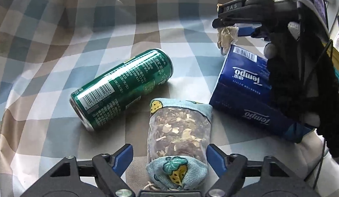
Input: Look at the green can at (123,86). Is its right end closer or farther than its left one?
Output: Farther
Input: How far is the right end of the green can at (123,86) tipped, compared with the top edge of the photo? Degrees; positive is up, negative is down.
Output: 34
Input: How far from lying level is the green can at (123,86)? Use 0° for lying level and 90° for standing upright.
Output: 1°
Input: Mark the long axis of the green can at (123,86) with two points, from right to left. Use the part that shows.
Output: (169,57) and (79,118)
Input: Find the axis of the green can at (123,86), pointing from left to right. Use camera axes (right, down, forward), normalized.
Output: [0.66, -0.55, 0.51]
